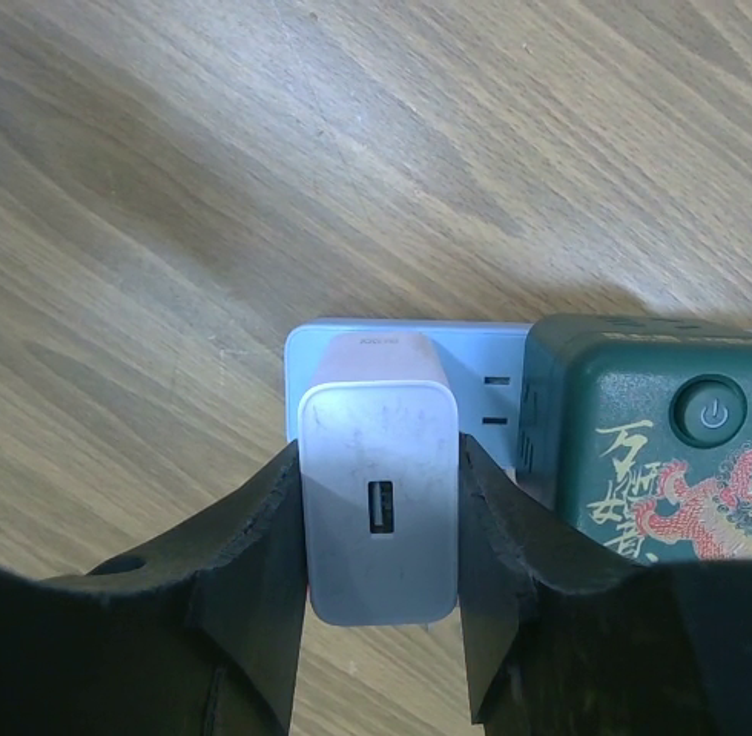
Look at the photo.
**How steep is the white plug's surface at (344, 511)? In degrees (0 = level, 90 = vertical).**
5 degrees

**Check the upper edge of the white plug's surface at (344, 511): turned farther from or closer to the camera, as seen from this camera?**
Closer

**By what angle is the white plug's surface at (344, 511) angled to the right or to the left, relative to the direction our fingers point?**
3 degrees right

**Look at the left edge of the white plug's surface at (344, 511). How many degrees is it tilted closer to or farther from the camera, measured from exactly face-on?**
3 degrees farther

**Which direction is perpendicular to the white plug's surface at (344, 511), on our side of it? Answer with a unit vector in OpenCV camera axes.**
x=-0.01, y=0.16, z=-0.99

